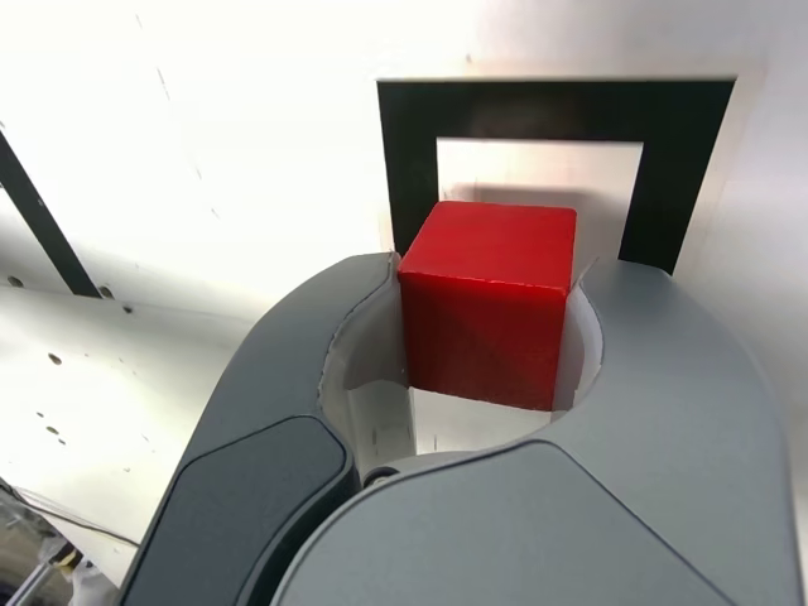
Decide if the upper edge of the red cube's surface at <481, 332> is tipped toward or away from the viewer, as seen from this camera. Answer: Toward.
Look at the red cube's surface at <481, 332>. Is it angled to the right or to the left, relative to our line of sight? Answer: Left.
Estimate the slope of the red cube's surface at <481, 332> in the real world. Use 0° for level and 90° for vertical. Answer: 11°.
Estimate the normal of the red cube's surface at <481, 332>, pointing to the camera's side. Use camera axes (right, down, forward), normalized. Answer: (-0.31, 0.46, -0.83)
